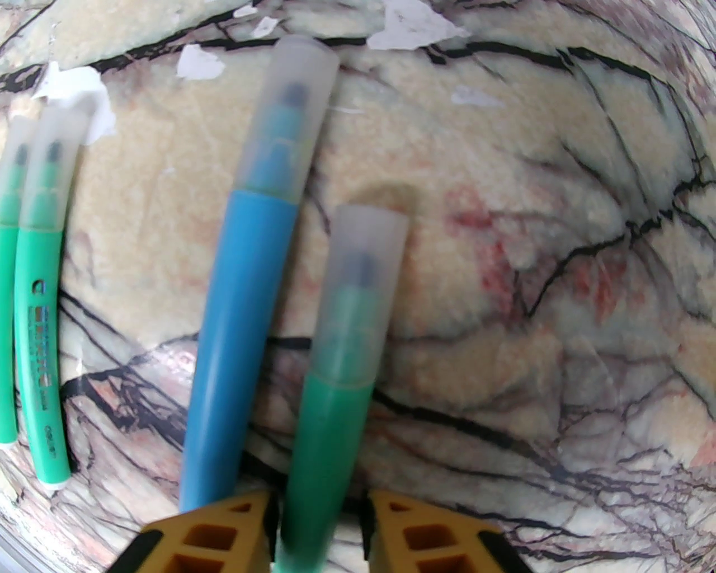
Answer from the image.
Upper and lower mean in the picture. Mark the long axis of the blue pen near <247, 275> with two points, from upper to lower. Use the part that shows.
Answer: <313, 39> and <206, 516>
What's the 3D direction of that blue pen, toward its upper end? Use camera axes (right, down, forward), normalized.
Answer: [0.25, -0.97, -0.08]
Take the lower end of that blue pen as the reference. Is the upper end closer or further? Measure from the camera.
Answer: closer
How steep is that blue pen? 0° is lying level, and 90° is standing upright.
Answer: 3°
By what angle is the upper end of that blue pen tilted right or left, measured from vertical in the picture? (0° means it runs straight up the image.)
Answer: right by 13°
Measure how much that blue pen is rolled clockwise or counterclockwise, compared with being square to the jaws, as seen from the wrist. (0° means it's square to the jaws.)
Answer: clockwise by 15°
